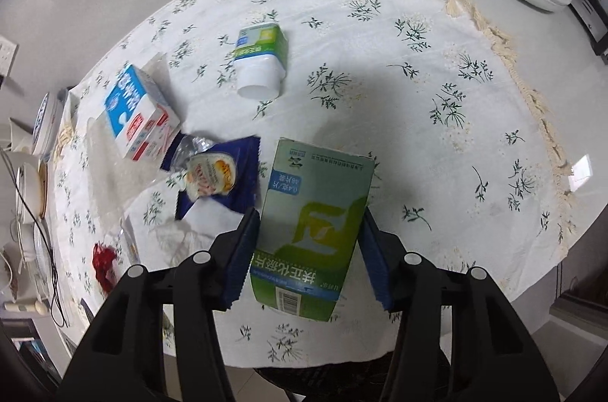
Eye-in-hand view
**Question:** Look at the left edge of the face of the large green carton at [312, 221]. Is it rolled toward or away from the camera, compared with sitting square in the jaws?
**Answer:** away

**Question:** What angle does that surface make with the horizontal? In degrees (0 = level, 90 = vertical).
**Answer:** 3 deg

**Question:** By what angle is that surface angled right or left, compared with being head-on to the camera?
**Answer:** 9 deg left

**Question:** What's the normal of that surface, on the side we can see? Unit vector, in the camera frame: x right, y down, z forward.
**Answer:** [-0.20, 0.04, -0.98]

